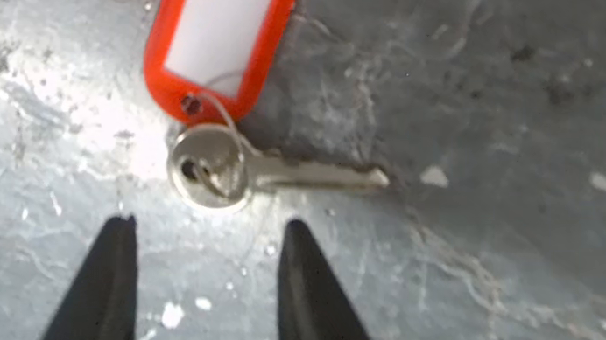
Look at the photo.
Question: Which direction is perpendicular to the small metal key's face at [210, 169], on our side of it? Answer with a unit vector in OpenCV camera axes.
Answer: [-0.09, 0.56, -0.82]

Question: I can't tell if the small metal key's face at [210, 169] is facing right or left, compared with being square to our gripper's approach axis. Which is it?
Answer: Left.

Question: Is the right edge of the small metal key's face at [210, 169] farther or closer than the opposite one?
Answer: Closer.

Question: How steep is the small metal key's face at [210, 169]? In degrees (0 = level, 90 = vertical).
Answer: 4 degrees.

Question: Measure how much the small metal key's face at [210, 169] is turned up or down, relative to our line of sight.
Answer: 35 degrees down.

